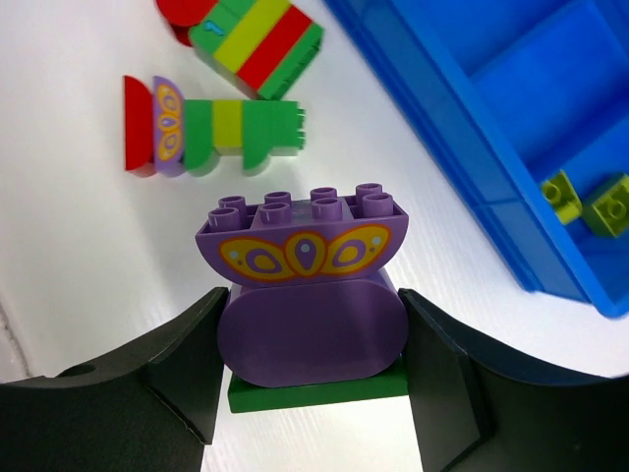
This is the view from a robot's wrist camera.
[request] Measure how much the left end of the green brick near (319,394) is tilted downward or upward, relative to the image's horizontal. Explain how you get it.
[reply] Ends: left (228,403); right (408,385)
Result: 6 degrees down
